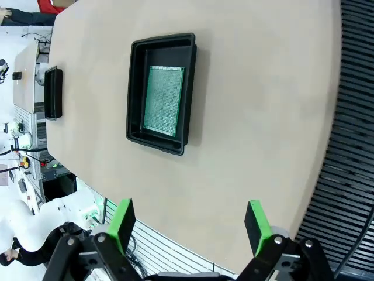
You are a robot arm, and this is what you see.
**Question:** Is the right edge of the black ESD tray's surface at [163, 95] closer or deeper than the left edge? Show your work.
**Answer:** Normal (right, down, forward): x=-0.55, y=0.14, z=-0.82
Result: closer

